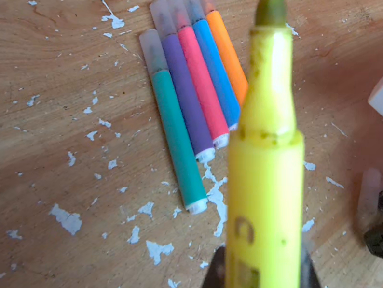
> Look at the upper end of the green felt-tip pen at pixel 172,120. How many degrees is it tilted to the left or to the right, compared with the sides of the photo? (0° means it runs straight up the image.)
to the left by 16°
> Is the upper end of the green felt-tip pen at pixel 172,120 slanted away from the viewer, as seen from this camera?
yes
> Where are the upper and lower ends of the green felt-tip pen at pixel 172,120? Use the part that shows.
146,30 and 198,213
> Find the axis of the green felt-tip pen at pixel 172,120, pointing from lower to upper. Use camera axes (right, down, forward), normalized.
x=-0.31, y=-0.92, z=0.26
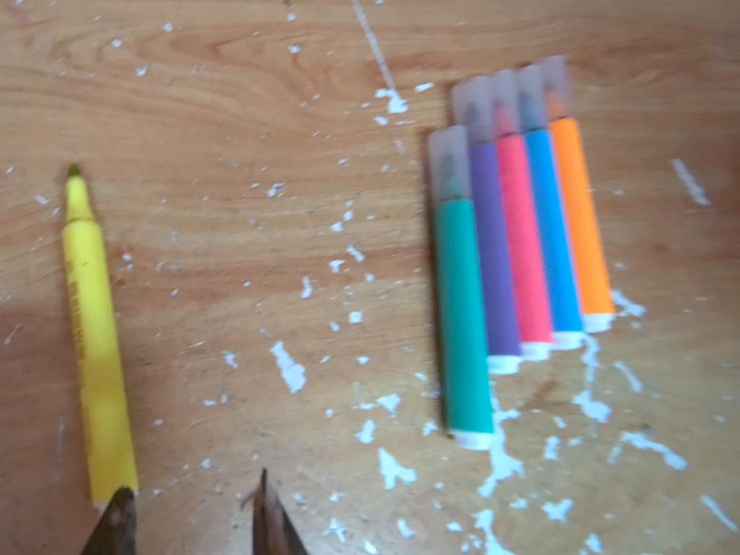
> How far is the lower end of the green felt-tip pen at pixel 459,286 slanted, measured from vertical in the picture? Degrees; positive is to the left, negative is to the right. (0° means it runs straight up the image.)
-4
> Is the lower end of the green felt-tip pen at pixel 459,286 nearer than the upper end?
yes
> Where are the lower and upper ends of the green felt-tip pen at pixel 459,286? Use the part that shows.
470,449 and 447,127
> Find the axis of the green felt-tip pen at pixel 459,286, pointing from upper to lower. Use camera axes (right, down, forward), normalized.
x=0.02, y=0.96, z=-0.29
